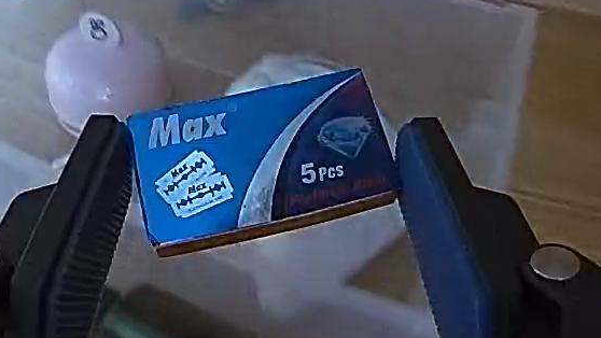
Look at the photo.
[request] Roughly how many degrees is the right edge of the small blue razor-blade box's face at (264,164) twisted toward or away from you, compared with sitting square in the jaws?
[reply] 3 degrees away from me
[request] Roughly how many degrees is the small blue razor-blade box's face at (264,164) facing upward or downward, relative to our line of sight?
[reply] 17 degrees upward
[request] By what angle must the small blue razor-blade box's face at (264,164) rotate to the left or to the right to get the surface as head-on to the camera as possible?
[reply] turn it 3 degrees to the left
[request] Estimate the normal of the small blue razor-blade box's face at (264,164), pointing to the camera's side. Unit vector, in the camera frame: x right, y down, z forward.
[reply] x=0.11, y=-0.28, z=-0.95
